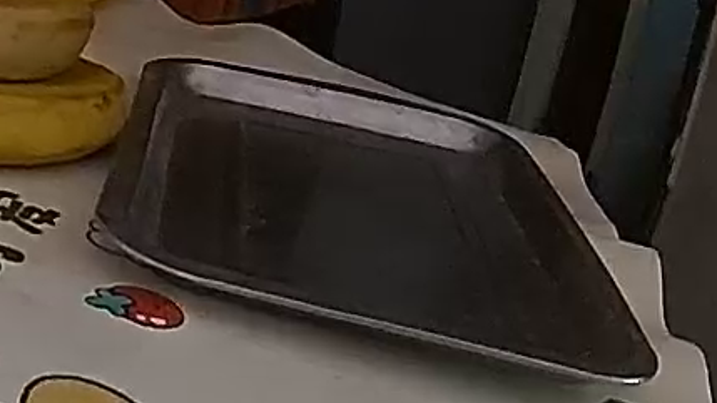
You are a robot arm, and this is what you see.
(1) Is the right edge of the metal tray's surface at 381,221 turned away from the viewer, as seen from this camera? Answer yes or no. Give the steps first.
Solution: Normal (right, down, forward): x=0.26, y=-0.92, z=-0.28
Result: Yes.
